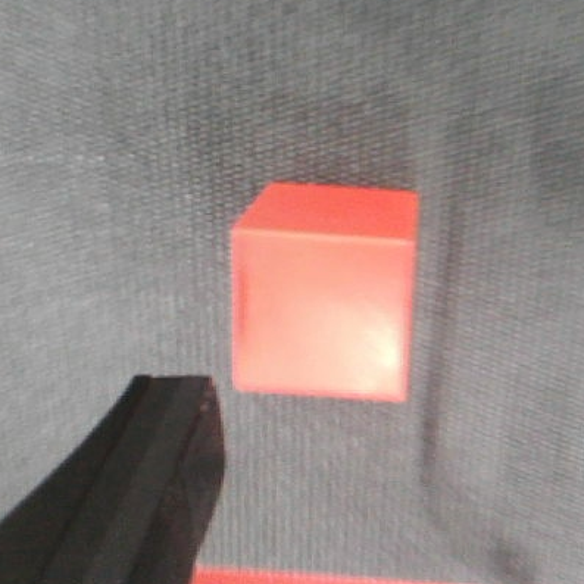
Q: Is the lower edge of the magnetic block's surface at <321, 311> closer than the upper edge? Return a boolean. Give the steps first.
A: Normal (right, down, forward): x=-0.18, y=0.34, z=-0.92
Result: False
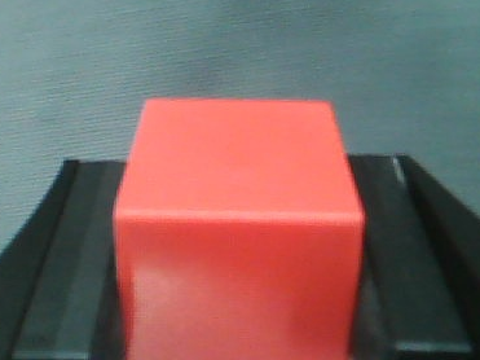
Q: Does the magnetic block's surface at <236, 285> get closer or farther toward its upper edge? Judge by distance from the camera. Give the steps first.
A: Normal (right, down, forward): x=0.05, y=0.59, z=-0.81
Result: Closer.
